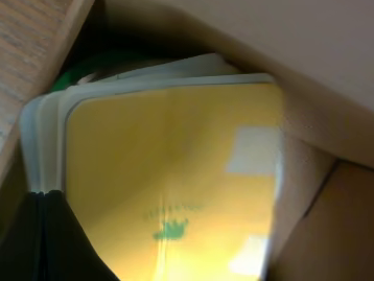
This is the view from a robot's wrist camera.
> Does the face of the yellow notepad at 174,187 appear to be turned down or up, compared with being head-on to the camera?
down
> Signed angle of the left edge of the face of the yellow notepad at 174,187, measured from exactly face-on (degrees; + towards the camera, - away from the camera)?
29
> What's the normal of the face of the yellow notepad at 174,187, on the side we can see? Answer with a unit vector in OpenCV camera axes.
x=0.50, y=0.19, z=-0.85
